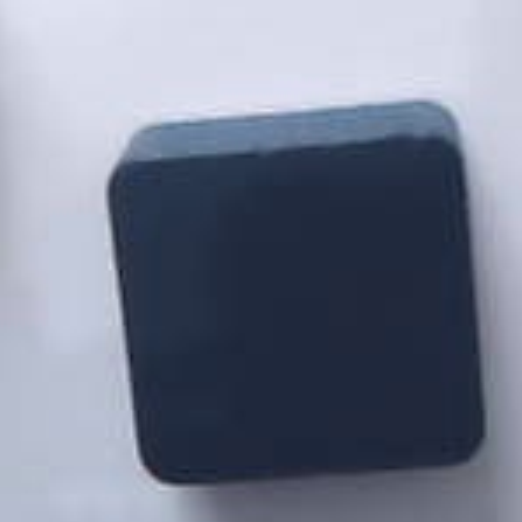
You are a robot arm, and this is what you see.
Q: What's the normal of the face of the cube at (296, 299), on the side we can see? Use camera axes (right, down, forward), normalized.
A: [-0.05, 0.37, -0.93]
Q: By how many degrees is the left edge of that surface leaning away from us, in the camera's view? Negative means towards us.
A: 2
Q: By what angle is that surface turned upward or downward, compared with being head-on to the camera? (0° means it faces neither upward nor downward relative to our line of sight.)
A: Down by 23 deg
